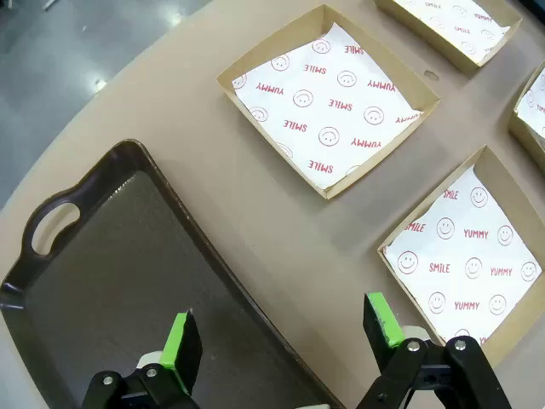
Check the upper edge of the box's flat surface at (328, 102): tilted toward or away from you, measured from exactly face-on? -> Away from me
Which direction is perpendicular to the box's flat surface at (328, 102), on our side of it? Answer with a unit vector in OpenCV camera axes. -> x=-0.13, y=-0.17, z=-0.98
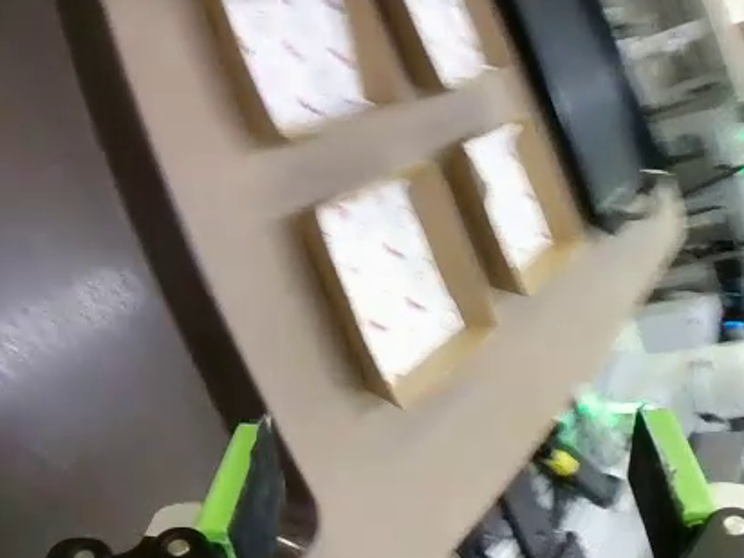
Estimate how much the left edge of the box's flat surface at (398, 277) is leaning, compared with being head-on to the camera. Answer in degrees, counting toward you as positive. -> 45
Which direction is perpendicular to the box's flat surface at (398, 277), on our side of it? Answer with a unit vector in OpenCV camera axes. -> x=0.67, y=-0.16, z=-0.72
